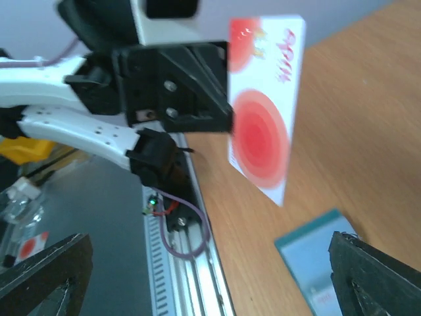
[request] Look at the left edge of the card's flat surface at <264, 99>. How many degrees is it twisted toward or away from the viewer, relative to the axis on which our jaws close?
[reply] Away by 63°.
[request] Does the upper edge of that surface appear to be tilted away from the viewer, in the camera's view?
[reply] Nope.
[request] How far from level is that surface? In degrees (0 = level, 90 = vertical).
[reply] 61°.
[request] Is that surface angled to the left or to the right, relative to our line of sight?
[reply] Left.
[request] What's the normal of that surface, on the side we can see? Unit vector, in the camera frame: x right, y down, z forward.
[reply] [-0.89, 0.25, -0.38]
